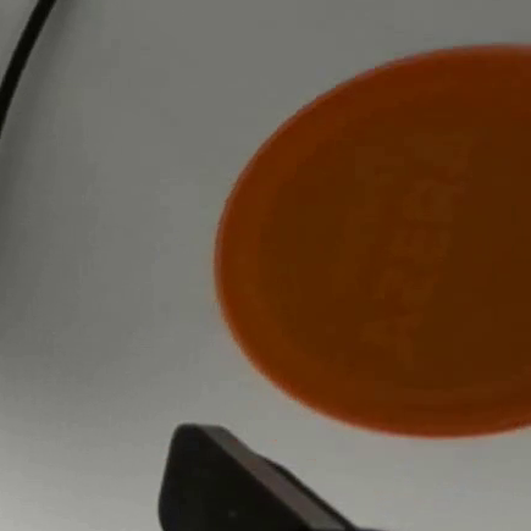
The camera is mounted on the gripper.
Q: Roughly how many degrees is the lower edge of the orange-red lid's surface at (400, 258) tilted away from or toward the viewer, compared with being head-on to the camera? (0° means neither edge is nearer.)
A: away by 4°
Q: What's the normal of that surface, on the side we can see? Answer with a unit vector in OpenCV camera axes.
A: x=-0.14, y=0.08, z=-0.99
